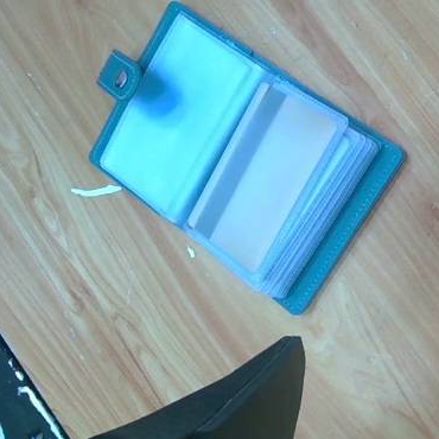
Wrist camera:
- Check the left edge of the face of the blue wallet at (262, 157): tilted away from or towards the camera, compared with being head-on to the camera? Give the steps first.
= Normal (right, down, forward): x=-0.58, y=-0.13, z=-0.81
Result: Away.
